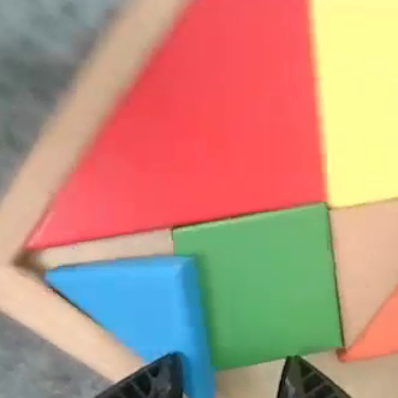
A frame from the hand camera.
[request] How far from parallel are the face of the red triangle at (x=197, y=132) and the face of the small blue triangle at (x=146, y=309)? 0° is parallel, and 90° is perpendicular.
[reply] 19 degrees
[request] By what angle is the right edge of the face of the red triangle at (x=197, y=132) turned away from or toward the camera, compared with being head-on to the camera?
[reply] 3 degrees away from the camera
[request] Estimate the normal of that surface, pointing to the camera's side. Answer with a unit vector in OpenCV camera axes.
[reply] [0.05, 0.04, -1.00]
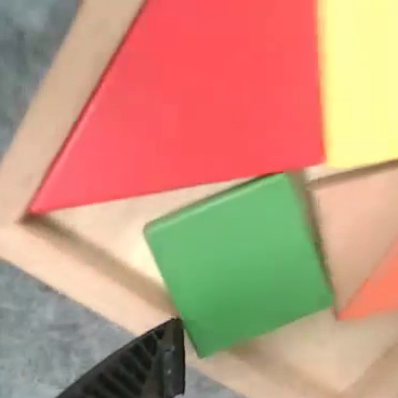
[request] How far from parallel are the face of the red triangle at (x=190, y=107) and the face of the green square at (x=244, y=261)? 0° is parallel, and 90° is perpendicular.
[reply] 1 degree
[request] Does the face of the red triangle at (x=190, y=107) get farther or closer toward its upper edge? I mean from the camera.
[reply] closer
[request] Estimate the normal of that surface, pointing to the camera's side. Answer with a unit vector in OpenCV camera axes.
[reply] [-0.02, 0.31, -0.95]
